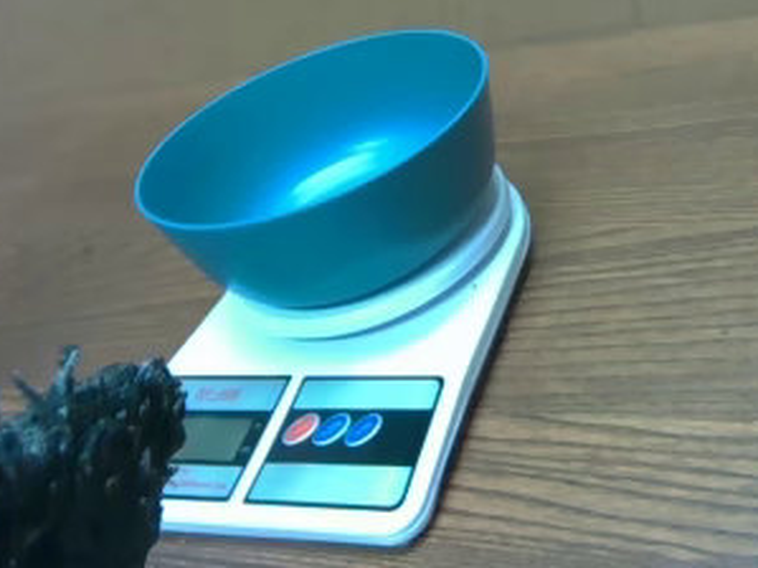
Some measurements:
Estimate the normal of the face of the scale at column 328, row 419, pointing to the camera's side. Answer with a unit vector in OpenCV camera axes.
[-0.39, -0.67, -0.63]
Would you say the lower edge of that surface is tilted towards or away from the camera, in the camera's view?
Towards.
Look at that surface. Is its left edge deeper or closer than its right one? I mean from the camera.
Deeper.
